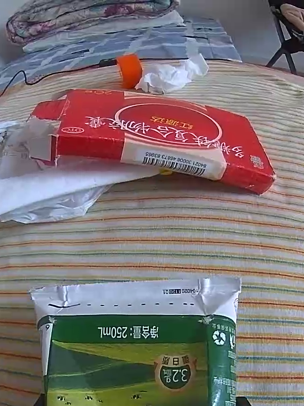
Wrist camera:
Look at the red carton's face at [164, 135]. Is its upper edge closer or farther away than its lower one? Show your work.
Normal (right, down, forward): [0.25, -0.66, -0.71]
Result: farther away
